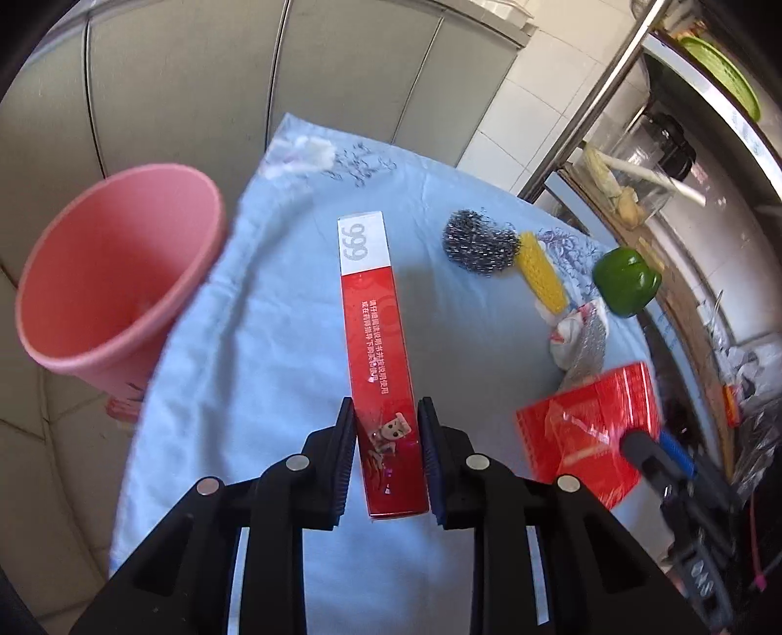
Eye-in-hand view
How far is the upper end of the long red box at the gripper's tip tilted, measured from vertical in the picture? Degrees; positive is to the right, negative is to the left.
-8
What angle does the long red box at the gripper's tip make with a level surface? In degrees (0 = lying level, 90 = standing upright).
7°
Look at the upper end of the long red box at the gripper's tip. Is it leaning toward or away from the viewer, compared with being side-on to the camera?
away from the viewer
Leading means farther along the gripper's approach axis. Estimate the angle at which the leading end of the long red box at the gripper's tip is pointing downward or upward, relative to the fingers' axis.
upward by 56°
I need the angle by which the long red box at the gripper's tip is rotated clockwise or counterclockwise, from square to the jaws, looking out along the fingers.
counterclockwise by 10°
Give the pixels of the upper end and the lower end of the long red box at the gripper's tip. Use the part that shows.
(360, 213) and (400, 517)
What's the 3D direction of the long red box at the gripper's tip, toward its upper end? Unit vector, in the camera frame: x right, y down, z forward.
x=-0.14, y=-0.92, z=0.36
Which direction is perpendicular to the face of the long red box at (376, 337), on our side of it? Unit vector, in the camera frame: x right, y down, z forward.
x=-0.13, y=-0.33, z=-0.93
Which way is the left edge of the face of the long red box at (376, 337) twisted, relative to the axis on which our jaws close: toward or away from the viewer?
away from the viewer
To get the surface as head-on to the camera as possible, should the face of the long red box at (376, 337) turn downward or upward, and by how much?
turn it downward by 16°
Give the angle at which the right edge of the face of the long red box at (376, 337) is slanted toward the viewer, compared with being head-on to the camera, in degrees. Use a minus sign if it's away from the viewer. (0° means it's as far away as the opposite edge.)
11
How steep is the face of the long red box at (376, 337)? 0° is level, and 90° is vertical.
30°
